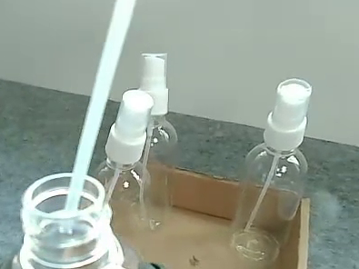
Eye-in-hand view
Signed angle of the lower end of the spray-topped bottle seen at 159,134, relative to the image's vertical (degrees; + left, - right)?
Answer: -2
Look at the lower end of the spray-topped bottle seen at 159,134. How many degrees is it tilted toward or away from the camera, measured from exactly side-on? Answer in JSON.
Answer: {"direction": "away", "degrees": 25}
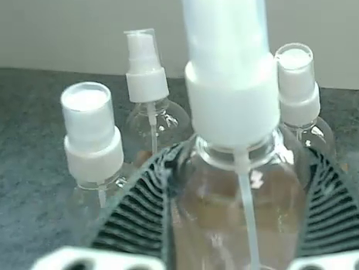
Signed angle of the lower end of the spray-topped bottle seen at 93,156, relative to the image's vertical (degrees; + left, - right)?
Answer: -5
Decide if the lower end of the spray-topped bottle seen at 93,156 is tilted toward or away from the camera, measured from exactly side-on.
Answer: away
